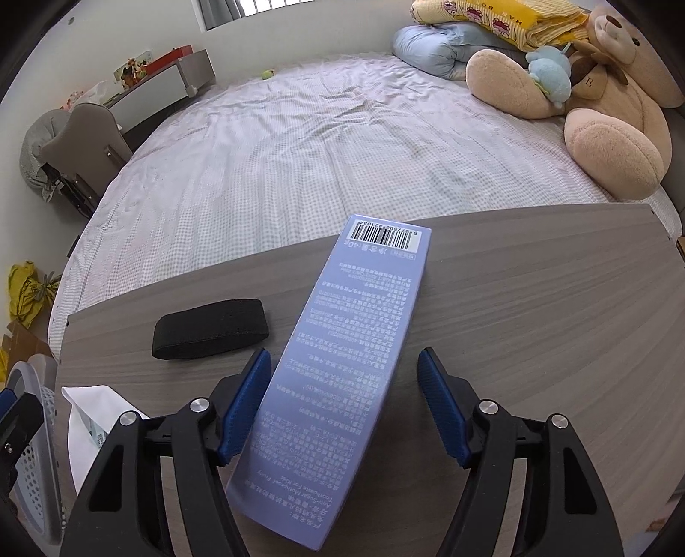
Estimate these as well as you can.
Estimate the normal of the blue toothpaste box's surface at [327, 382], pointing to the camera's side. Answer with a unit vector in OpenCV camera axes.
x=-0.15, y=-0.53, z=-0.84

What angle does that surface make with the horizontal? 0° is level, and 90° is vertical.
2°.

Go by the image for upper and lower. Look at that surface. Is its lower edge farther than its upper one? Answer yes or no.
No.

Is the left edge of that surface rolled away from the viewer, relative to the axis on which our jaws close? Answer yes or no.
Yes.

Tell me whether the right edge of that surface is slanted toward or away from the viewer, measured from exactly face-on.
Toward.

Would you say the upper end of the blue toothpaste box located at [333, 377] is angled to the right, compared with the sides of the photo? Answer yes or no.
Yes.

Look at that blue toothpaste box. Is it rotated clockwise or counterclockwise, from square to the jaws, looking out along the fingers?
CW.

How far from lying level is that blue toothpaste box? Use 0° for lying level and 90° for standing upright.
1°.

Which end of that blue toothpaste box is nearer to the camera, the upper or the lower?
Lower.

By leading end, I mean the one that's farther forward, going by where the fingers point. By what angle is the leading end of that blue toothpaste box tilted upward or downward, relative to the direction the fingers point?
Up by 49°.

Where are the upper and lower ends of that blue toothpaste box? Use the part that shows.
[391, 214] and [271, 535]

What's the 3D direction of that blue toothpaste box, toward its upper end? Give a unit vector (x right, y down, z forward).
x=0.33, y=-0.82, z=0.46

